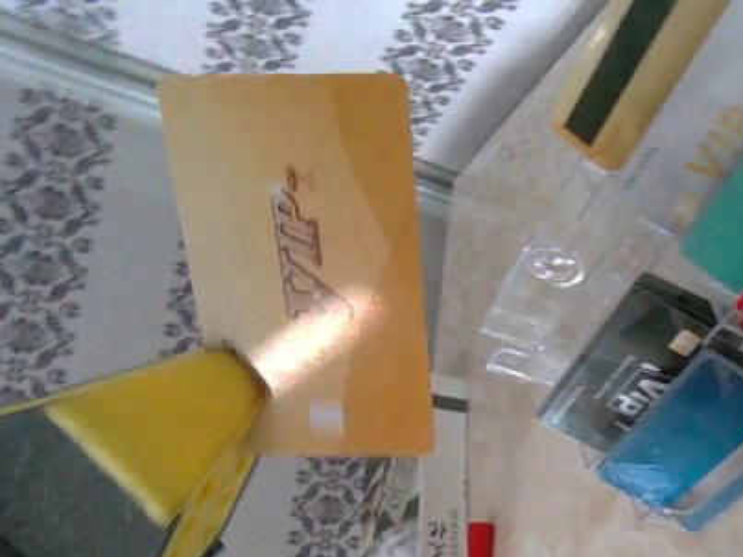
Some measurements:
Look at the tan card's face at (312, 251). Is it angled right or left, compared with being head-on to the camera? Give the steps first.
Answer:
Normal (right, down, forward): [-0.30, 0.11, -0.95]
Result: Left
